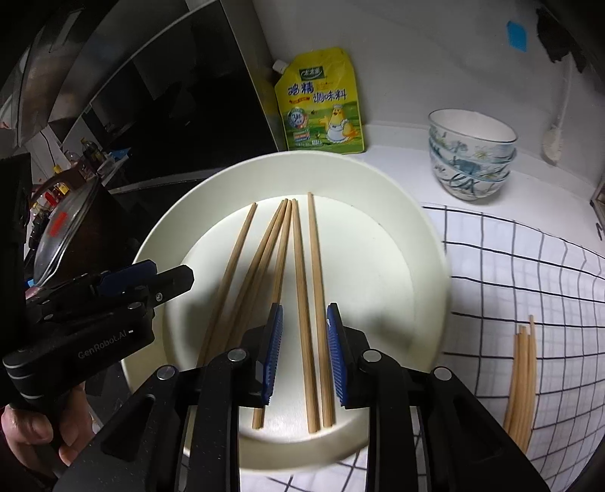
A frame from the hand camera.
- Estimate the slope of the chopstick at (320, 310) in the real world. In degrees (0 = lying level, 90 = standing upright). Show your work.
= Ends: upper (309, 192); lower (328, 426)
Axis, lower to upper (right, down, forward): [-0.04, -0.80, 0.59]
Up: [-0.22, -0.57, -0.79]
Result: 0 degrees
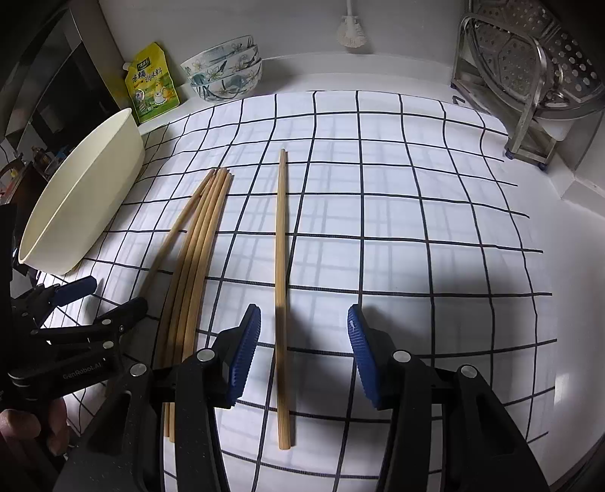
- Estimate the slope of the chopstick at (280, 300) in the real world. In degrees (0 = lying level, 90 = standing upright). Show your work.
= Ends: upper (283, 148); lower (284, 449)
Axis, lower to upper (right, down, forward): [-0.03, -0.86, 0.50]
Up: [-0.15, -0.49, -0.86]
Result: 0 degrees
